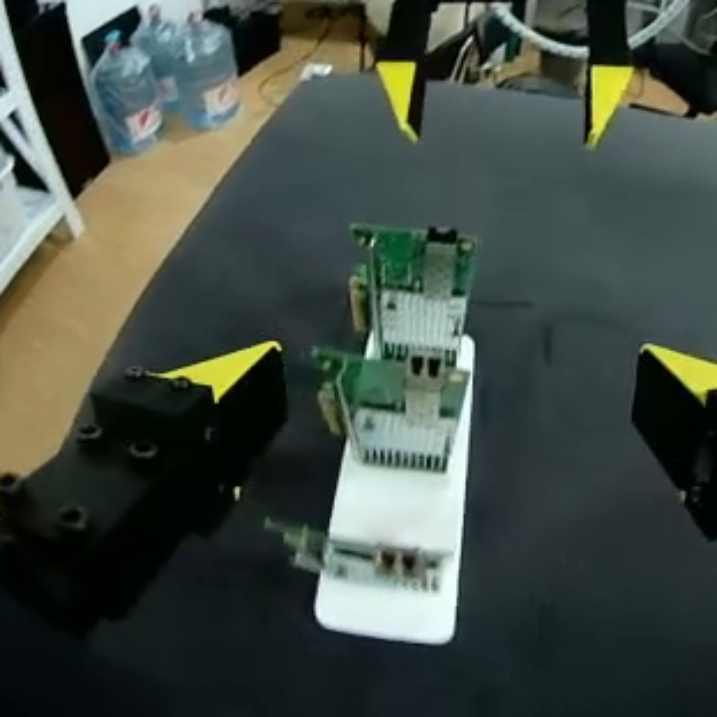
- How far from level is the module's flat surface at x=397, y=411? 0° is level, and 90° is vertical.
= 87 degrees.
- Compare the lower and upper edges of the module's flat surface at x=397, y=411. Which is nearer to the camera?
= Upper.
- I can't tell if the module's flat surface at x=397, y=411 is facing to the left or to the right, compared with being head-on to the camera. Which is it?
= Left.
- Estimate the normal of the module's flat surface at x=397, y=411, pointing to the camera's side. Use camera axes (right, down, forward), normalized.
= (-0.20, 0.83, -0.53)
